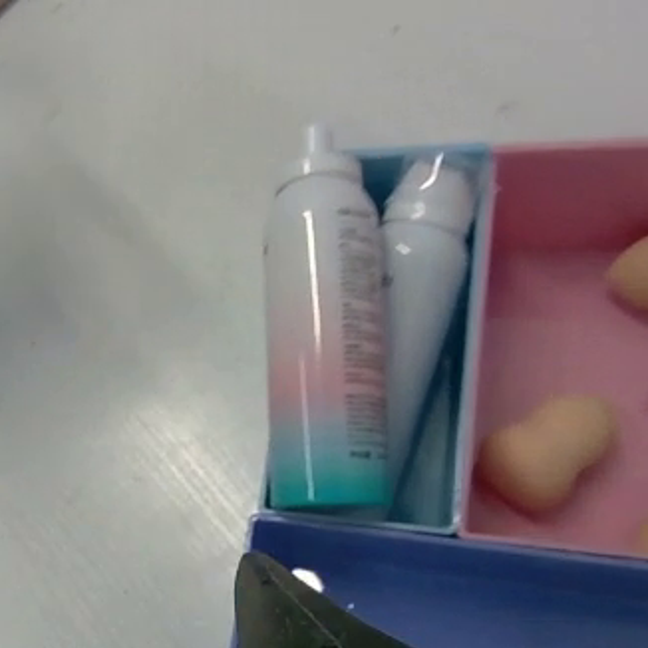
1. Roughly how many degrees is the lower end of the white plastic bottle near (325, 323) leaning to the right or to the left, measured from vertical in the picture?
4° to the right.
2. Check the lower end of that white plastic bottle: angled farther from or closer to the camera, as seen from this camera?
Closer to the camera.
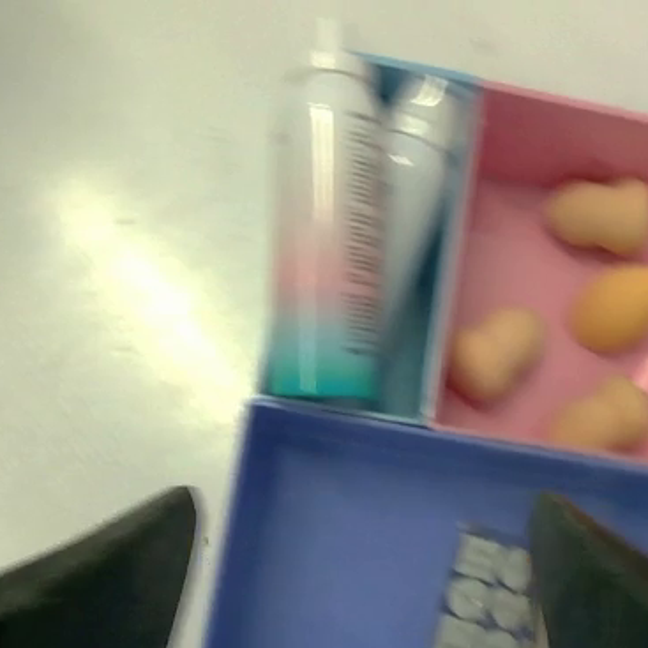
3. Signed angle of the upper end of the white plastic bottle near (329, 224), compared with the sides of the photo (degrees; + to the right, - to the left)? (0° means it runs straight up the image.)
1
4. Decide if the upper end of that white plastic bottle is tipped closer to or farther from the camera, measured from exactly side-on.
Farther from the camera.
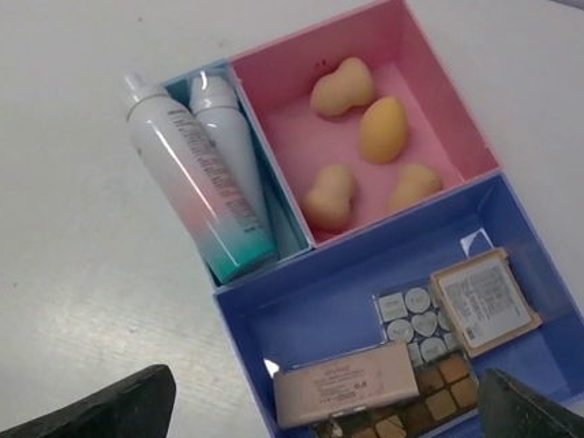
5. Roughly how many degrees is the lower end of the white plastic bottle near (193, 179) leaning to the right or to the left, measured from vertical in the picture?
31° to the right.
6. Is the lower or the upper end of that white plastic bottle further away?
The upper end.
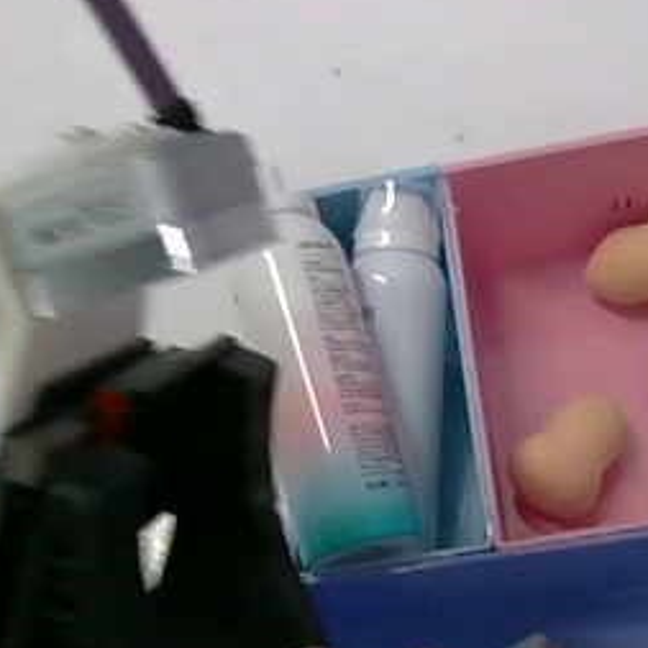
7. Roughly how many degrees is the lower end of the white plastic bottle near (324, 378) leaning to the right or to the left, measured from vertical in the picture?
12° to the right.
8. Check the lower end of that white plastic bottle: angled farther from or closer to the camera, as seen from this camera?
Closer to the camera.
